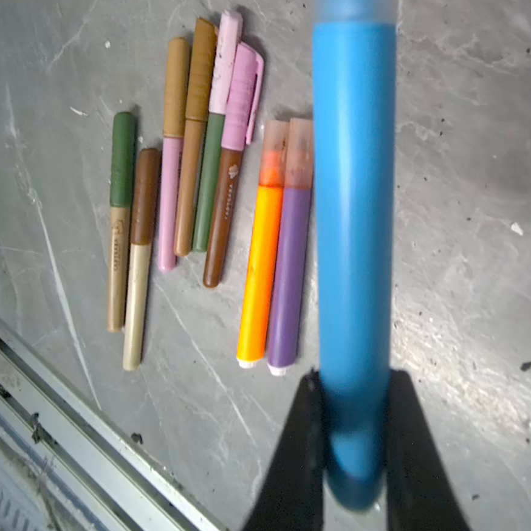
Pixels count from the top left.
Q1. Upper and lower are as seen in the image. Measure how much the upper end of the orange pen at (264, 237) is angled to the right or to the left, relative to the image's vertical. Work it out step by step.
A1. Ends: upper (277, 120); lower (250, 367)
Result: to the right by 6°

